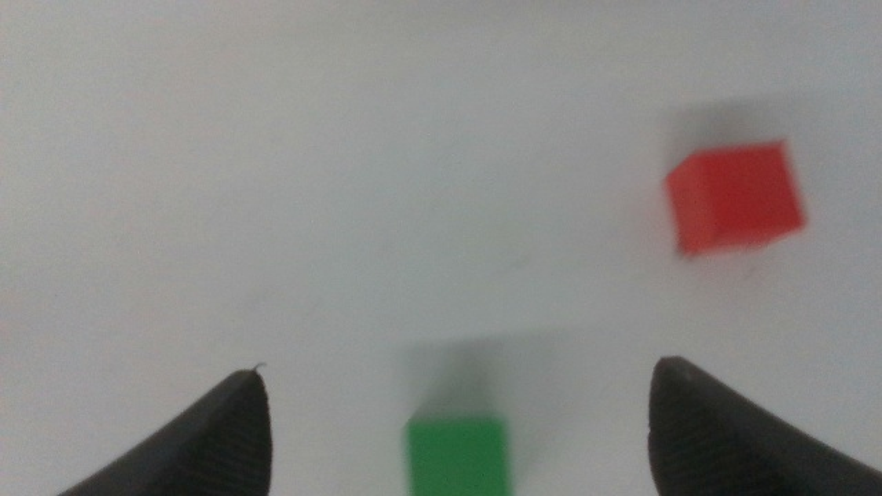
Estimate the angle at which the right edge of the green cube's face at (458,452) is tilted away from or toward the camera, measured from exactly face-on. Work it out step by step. Normal (right, down, forward): [-0.05, -0.18, -0.98]
Result: Toward by 2°.
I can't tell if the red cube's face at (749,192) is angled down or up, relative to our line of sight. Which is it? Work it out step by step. Normal (right, down, forward): [-0.05, -0.11, -0.99]
Result: Up.
